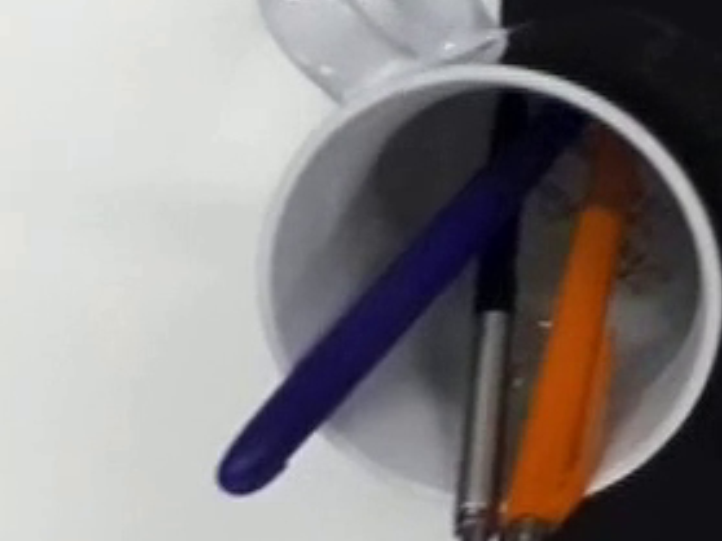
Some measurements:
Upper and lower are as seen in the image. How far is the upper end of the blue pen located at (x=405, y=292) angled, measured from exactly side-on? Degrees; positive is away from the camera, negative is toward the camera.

30

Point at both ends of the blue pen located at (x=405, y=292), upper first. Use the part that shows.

(x=574, y=108) and (x=222, y=489)

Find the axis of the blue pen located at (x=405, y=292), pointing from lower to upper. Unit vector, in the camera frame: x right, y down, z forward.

(0.58, -0.65, 0.48)

